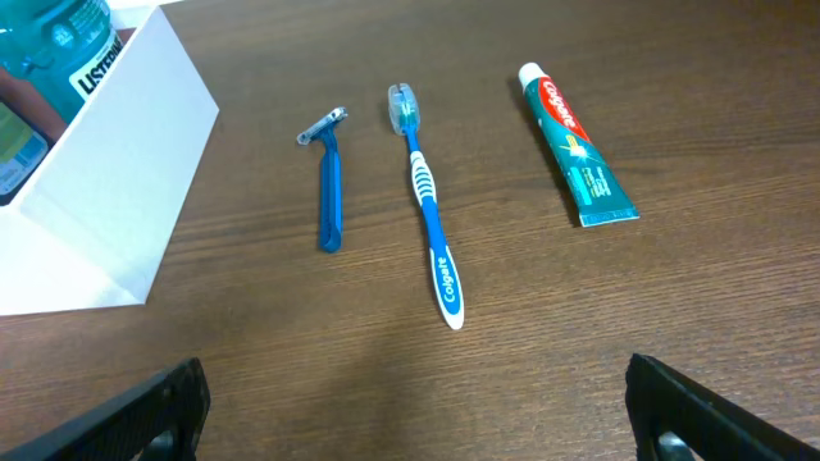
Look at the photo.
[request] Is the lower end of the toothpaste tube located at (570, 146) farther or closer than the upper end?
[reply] closer
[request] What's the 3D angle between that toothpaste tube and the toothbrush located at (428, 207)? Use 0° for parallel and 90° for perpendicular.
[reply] 4°
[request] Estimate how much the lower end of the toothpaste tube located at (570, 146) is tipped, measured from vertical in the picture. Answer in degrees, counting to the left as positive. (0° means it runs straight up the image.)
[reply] -29
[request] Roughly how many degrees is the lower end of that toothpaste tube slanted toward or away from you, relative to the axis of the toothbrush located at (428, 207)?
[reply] away from me by 3°
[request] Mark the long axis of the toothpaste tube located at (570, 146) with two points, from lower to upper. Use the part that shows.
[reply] (614, 228) and (525, 64)
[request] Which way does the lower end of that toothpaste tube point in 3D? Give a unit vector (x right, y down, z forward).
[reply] x=0.18, y=0.82, z=-0.54
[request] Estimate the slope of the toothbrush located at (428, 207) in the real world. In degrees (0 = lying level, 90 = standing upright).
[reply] 1°
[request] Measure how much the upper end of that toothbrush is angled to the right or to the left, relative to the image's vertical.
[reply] to the left by 14°
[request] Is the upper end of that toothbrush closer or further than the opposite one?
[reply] further
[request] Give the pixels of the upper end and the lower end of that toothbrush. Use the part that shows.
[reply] (398, 83) and (458, 329)
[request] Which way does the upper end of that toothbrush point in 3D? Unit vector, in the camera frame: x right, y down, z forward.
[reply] x=-0.16, y=-0.79, z=0.59
